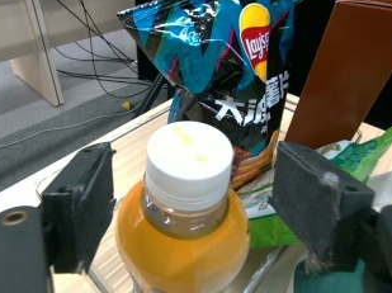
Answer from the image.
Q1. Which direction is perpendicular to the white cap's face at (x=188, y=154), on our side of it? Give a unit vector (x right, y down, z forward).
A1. x=0.09, y=-0.67, z=-0.74

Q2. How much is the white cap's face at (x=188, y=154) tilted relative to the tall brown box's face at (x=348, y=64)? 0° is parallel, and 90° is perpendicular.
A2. 90 degrees.

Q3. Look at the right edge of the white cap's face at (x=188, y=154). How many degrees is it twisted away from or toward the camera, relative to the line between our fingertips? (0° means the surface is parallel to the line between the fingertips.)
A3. 2 degrees away.

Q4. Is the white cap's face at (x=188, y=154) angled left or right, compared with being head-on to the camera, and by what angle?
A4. 6 degrees right.

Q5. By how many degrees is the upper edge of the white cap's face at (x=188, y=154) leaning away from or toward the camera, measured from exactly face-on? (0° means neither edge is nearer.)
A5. 40 degrees away.

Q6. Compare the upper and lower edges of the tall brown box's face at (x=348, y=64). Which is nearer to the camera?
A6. Upper.

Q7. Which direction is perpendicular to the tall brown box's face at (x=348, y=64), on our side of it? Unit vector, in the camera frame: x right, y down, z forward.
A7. x=-0.52, y=0.60, z=-0.61

